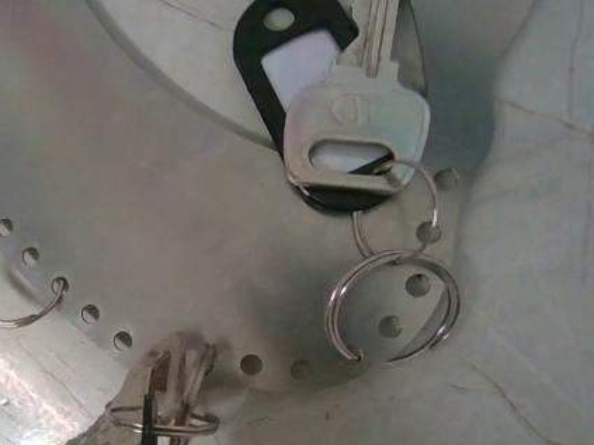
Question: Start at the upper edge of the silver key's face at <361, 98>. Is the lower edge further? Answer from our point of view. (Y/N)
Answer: N

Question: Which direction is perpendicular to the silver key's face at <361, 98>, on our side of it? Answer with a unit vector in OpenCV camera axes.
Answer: x=-0.02, y=-0.19, z=-0.98

